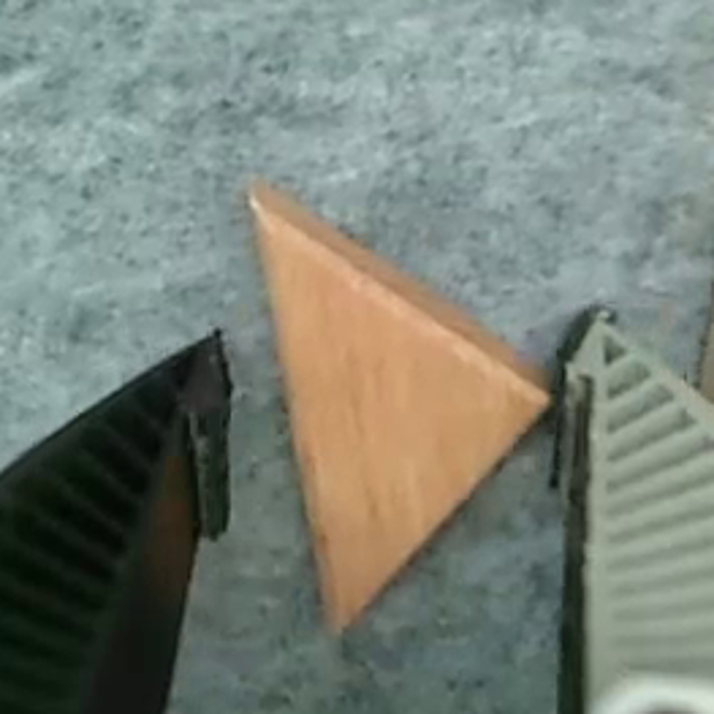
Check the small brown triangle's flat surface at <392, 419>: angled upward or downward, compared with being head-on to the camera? downward
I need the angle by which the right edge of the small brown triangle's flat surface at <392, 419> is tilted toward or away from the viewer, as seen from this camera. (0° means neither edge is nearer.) toward the viewer by 4 degrees
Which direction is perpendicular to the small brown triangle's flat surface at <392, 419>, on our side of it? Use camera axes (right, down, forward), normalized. [-0.08, 0.49, -0.87]
